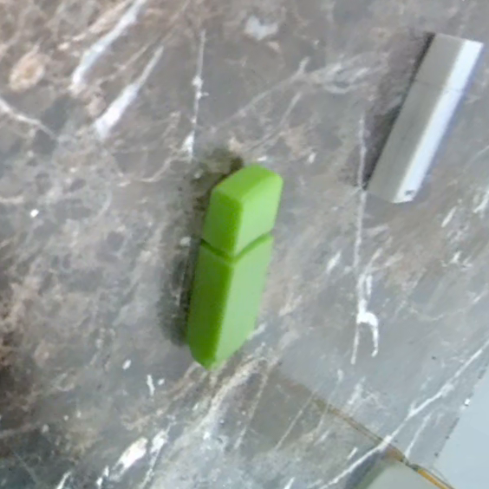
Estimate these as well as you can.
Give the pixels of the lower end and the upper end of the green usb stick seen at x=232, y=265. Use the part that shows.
x=207, y=368 and x=256, y=165
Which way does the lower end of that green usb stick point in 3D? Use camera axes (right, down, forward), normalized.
[-0.24, 0.80, 0.54]
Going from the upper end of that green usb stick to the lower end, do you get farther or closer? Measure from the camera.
Farther.
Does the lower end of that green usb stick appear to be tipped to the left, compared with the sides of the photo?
Yep.
